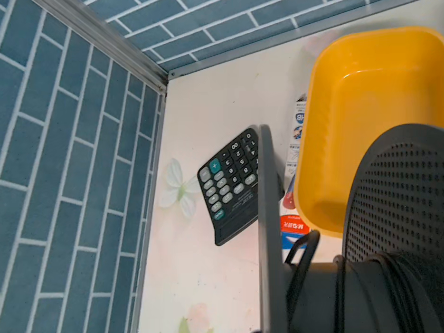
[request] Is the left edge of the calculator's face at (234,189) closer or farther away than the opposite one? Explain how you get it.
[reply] Normal (right, down, forward): (-0.58, -0.40, -0.71)
Result: Farther away
